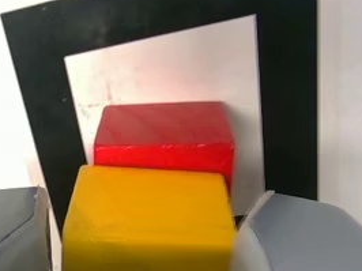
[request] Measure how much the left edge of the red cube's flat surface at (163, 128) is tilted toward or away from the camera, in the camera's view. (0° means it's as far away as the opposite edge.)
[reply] away by 1°
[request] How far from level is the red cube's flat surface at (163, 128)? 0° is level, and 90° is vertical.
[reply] 89°
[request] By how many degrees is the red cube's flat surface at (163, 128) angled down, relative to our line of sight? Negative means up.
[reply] -71
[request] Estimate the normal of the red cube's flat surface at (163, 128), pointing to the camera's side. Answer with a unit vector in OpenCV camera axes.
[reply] [0.01, -0.94, -0.34]
